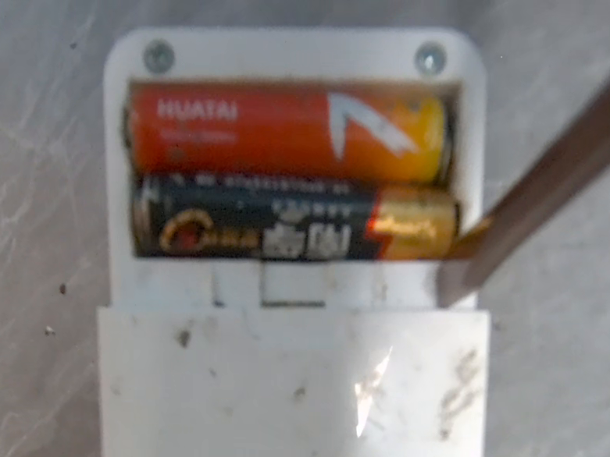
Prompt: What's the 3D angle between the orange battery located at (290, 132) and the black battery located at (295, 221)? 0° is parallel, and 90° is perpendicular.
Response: 2°

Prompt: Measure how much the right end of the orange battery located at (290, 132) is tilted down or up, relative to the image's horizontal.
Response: 5° down

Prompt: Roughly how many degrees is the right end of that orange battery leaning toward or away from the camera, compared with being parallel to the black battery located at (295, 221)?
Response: 0°

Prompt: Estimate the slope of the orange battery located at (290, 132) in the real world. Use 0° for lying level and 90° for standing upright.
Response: 26°

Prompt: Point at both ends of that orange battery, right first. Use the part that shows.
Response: (451, 145) and (125, 119)

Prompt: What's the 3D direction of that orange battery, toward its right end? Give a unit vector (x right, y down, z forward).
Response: x=1.00, y=0.07, z=0.01

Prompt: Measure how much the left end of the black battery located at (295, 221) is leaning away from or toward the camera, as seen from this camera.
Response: 1° away from the camera

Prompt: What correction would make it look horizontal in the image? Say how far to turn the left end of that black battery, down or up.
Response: Turn it 3° down

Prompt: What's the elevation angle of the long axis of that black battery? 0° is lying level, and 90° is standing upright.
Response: 26°

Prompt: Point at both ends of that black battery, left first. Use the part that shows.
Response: (132, 213) and (458, 228)

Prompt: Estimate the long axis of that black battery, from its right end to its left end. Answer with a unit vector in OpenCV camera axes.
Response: x=-1.00, y=-0.04, z=-0.01

